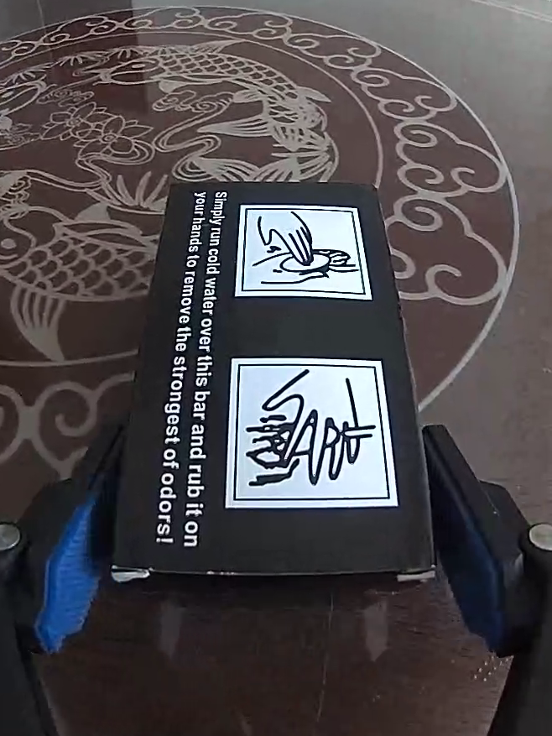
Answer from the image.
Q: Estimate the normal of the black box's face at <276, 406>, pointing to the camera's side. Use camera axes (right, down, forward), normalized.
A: x=0.03, y=-0.53, z=-0.85
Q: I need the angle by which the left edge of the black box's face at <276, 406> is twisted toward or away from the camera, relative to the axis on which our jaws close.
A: 0°
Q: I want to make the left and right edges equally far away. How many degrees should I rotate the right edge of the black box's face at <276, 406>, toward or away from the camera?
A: turn it toward the camera by 2°
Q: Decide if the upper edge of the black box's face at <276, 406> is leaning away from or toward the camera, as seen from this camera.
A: away from the camera
